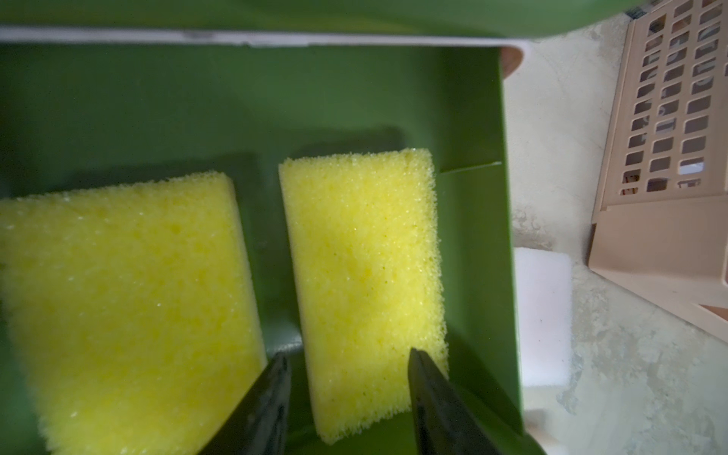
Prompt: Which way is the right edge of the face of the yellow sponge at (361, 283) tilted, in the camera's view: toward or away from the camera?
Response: Away.

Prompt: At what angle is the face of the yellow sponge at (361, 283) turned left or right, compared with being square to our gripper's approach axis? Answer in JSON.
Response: {"direction": "right", "degrees": 18}

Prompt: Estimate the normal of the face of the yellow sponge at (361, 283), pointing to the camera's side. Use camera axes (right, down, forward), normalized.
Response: [0.33, 0.05, -0.94]

